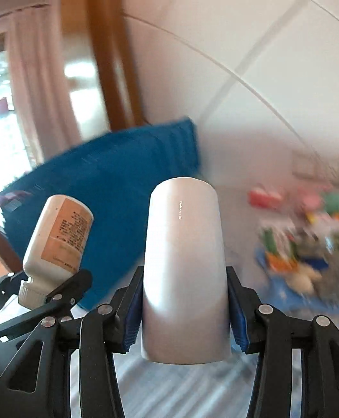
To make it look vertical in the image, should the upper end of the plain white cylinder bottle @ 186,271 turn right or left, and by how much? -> Turn it 1 degree right.
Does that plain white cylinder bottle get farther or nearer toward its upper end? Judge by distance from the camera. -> Farther.
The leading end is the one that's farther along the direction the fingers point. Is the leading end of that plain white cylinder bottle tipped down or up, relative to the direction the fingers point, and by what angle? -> 48 degrees up.
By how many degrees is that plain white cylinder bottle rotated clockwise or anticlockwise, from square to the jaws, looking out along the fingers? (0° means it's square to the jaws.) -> 1 degree anticlockwise.
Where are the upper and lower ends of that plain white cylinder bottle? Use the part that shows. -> 185,177 and 187,364
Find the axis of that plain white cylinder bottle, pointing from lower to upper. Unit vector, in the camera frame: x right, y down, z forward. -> x=0.03, y=-0.86, z=0.51
